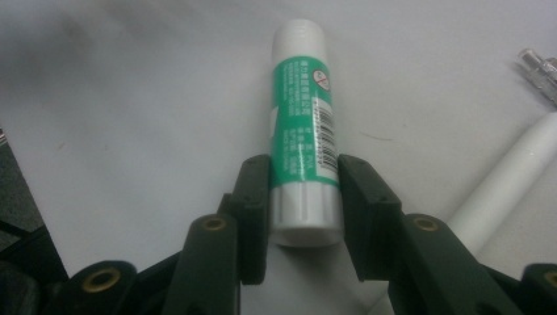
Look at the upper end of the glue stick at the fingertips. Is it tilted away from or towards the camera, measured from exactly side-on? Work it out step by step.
Ends: upper column 299, row 19; lower column 307, row 246
Axis, lower to upper (right, down, forward): x=0.02, y=-0.88, z=0.48
Result: away
